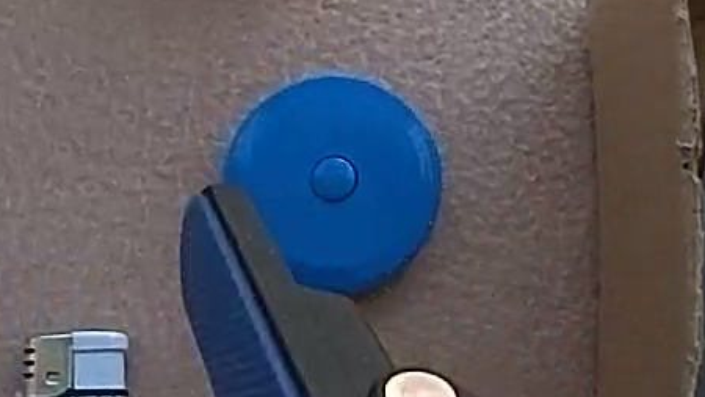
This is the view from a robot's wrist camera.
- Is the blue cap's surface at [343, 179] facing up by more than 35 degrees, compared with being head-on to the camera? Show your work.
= Normal (right, down, forward): (0.08, -0.24, -0.97)
Result: nope
